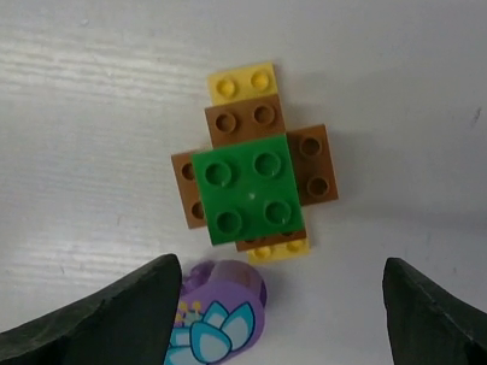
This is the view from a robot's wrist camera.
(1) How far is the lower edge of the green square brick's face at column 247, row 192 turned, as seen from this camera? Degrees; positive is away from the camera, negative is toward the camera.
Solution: 8
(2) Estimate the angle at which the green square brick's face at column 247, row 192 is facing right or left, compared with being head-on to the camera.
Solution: 4 degrees left
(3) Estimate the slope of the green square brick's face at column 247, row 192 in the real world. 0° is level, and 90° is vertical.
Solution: 1 degree
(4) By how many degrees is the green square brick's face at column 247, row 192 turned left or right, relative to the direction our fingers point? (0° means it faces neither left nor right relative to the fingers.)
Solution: 3 degrees right
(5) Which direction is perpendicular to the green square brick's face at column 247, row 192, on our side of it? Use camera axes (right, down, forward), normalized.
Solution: (-0.08, 0.12, -0.99)
